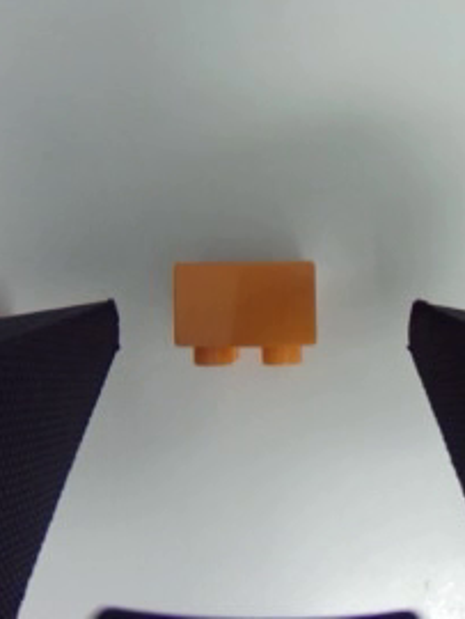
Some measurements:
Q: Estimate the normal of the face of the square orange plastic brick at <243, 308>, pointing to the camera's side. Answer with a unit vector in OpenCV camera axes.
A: x=-0.10, y=-0.02, z=-0.99
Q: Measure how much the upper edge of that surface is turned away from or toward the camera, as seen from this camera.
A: away from the camera by 1°
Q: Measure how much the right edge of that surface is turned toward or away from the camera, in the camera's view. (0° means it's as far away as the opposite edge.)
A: toward the camera by 4°
